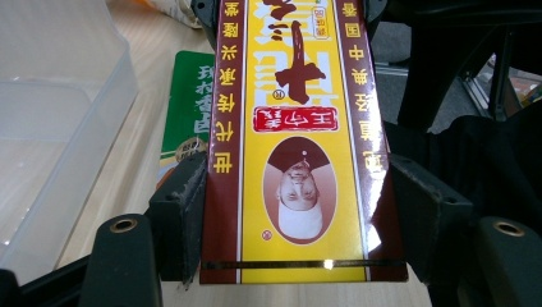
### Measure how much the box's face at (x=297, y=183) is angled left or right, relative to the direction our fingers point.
0°

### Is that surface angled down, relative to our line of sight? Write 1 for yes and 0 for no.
0

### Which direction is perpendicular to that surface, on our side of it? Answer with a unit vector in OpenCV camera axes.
(0.00, -0.34, -0.94)

